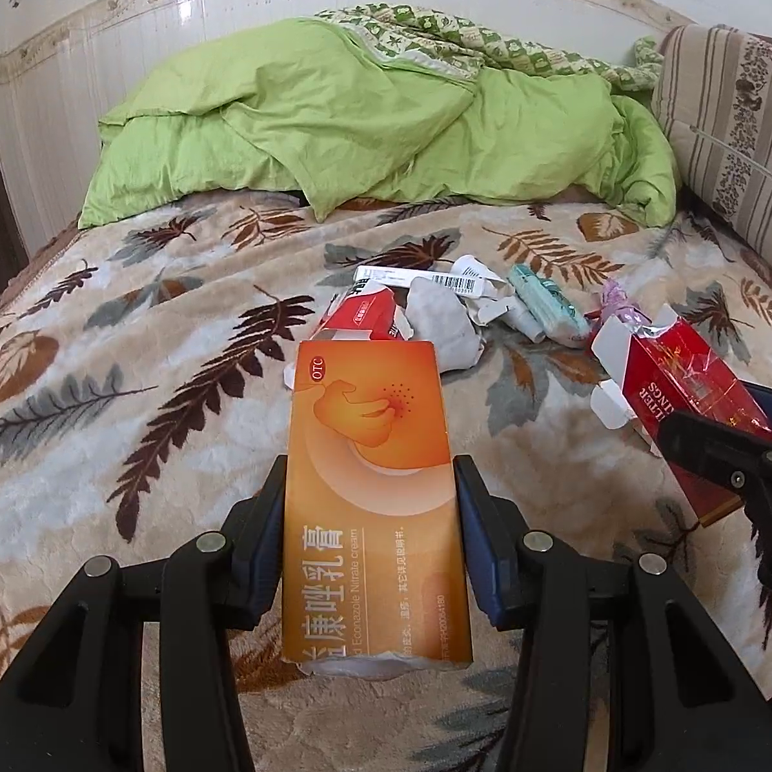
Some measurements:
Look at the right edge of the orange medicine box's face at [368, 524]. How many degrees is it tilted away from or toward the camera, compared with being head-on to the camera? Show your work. Normal (right, down, forward): (0.13, -0.59, -0.79)
Result: 6° away
